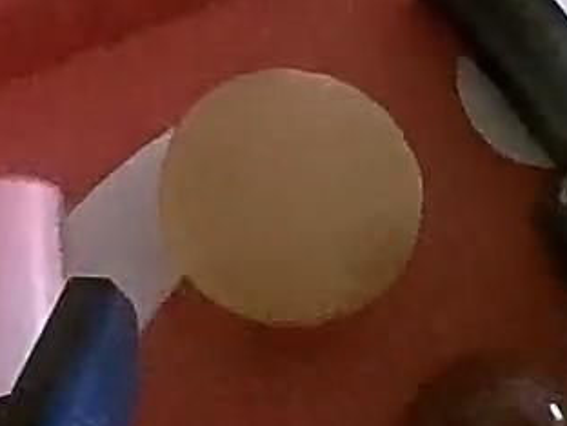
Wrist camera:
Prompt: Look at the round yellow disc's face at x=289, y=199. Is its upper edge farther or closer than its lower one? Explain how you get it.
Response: Normal (right, down, forward): x=0.12, y=-0.22, z=-0.97
Result: Farther

